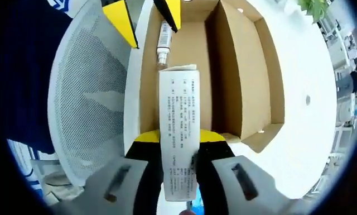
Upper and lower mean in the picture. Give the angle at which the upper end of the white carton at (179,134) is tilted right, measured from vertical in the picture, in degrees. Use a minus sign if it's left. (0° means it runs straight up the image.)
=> 0
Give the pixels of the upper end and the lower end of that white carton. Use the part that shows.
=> (179,65) and (178,201)
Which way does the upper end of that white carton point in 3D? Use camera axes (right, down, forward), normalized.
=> [0.01, -1.00, -0.05]
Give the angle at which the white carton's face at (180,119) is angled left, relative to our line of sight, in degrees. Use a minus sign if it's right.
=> -2
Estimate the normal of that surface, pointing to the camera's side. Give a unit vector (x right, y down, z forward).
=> [0.02, 0.06, -1.00]
